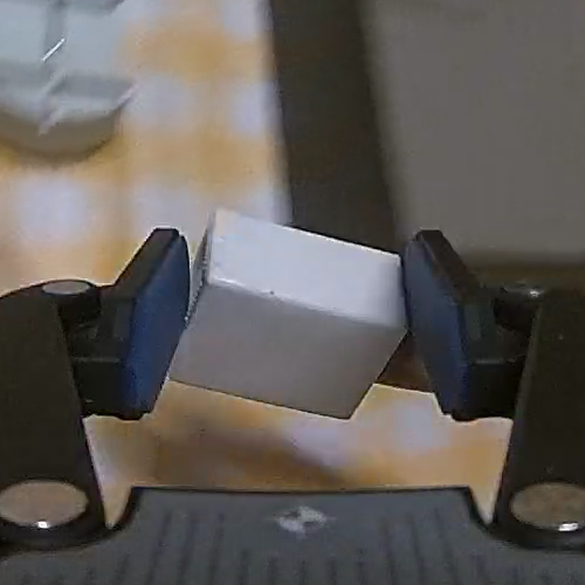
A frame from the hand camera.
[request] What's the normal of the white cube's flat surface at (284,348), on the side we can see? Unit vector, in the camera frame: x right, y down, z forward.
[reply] [-0.07, 0.62, -0.78]
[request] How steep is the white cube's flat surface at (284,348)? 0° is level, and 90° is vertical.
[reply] 60°
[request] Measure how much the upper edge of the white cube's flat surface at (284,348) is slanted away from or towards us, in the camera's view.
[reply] Towards us by 42°
